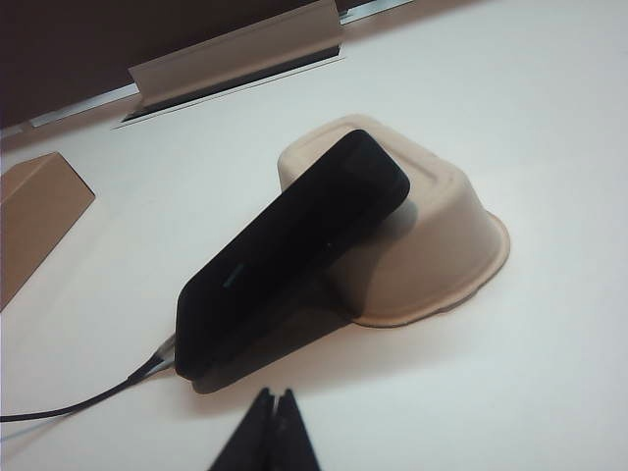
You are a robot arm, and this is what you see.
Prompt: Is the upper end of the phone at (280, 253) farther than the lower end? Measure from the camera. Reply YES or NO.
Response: NO

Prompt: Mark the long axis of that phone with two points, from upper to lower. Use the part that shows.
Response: (383, 148) and (170, 366)

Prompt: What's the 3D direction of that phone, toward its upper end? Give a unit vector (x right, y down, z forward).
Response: [0.69, -0.70, -0.16]

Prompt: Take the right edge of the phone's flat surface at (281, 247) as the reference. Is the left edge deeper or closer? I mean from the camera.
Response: Deeper

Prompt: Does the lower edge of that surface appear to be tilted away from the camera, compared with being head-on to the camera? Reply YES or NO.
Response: NO

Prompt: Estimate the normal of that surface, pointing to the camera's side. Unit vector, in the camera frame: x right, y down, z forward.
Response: [-0.64, -0.52, -0.57]

